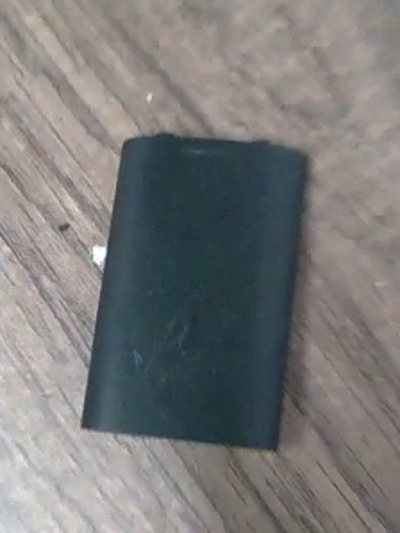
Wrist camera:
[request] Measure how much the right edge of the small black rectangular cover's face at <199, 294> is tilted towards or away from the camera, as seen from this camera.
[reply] 5 degrees towards the camera
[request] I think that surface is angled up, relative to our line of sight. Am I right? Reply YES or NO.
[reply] YES
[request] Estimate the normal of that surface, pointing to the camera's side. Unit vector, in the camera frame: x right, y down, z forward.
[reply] (-0.08, -0.30, -0.95)
